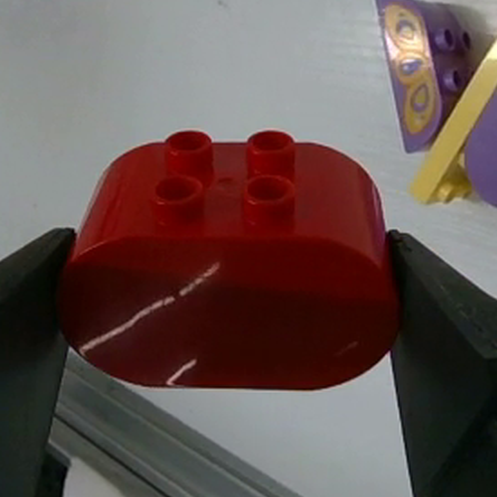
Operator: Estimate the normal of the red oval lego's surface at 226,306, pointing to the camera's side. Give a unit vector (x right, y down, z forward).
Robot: [-0.09, 0.59, -0.80]
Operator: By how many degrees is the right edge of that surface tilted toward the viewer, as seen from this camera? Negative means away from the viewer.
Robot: 8
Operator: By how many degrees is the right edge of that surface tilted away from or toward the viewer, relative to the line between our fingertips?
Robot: Toward the viewer by 4°.
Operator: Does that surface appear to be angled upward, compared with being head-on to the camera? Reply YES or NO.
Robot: NO
